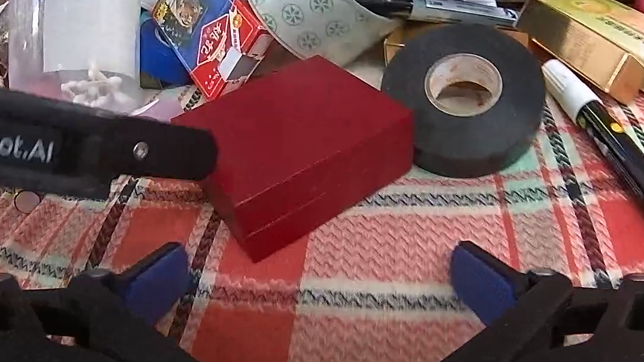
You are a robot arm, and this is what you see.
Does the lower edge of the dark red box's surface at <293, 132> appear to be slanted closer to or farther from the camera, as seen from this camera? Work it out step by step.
Normal (right, down, forward): (-0.09, -0.71, -0.70)
Result: Closer.

